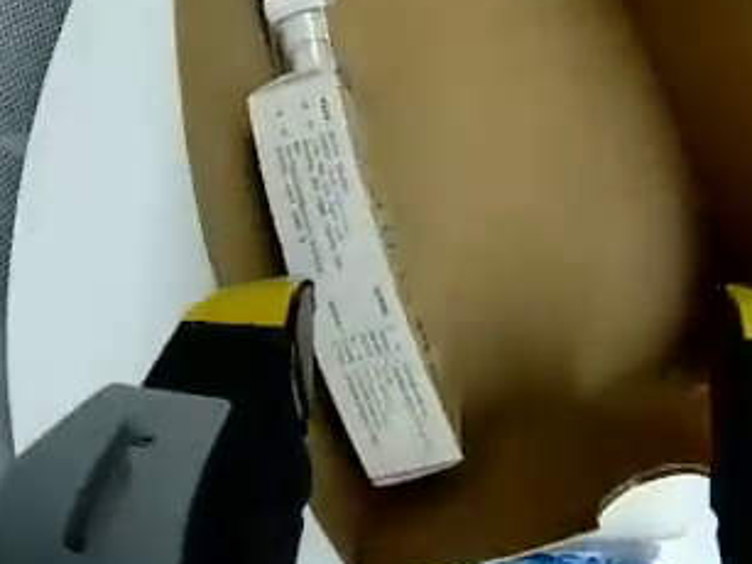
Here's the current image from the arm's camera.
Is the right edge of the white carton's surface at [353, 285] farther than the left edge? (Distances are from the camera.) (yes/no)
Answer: no
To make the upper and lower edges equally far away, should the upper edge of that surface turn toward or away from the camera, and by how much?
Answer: turn it 5° away from the camera
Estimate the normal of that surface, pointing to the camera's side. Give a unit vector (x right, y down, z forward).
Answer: [-0.12, 0.07, -0.99]
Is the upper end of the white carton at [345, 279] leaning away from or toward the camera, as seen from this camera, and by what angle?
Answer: 1° toward
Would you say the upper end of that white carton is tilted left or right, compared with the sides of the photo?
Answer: left
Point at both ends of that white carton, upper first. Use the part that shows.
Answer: [294, 73] and [421, 476]
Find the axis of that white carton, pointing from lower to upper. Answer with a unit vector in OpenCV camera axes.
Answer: [-0.28, -0.96, -0.04]
